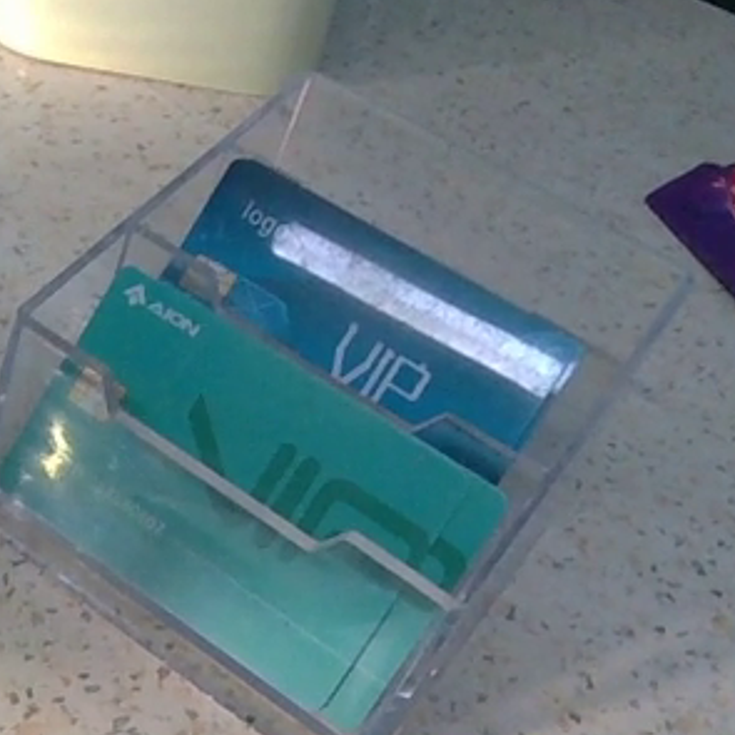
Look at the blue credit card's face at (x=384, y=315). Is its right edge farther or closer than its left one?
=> closer
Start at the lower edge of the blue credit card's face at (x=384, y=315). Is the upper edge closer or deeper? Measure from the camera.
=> deeper
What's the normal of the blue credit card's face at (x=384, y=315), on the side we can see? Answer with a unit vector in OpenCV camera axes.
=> [-0.16, -0.20, -0.97]
